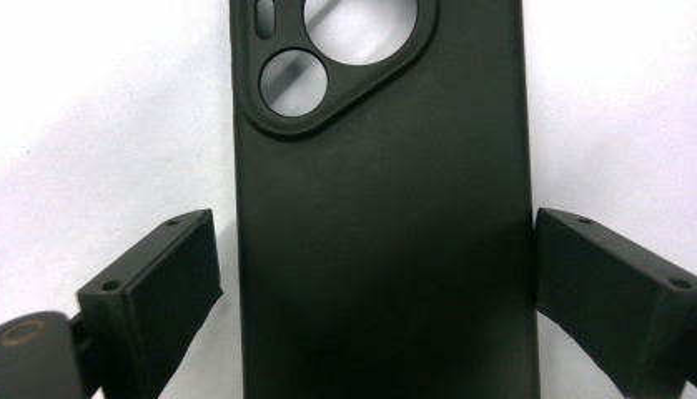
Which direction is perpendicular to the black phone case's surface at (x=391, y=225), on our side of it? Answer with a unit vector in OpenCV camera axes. (-0.06, 0.02, -1.00)
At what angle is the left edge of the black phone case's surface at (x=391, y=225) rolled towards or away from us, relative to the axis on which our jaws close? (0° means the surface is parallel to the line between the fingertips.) away by 4°
